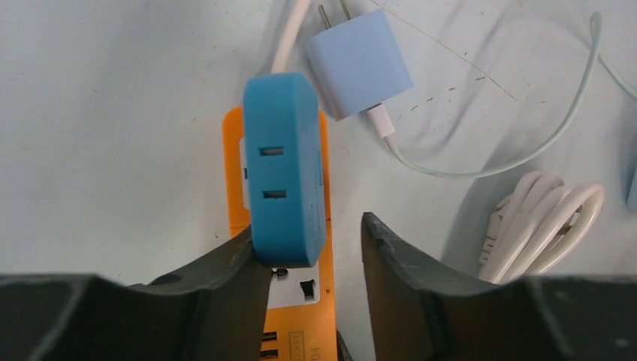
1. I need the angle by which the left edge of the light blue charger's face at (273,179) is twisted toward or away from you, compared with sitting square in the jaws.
1 degree toward
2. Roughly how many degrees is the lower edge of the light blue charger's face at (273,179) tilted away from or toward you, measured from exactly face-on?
6 degrees away
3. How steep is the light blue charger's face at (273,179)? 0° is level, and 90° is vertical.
7 degrees
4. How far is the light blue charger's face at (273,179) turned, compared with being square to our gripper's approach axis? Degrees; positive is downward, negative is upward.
-43
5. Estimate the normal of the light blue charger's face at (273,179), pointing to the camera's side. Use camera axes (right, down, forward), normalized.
[0.01, 0.11, -0.99]
